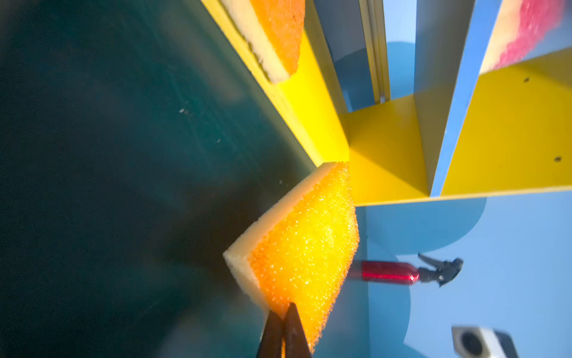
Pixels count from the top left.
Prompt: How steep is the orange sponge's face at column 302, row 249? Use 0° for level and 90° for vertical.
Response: 12 degrees

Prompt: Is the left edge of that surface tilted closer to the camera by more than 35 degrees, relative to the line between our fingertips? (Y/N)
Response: Y

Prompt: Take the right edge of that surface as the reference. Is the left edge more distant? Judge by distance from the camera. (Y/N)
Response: N

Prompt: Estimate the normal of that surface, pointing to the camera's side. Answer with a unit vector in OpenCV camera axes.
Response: [0.75, -0.19, -0.63]

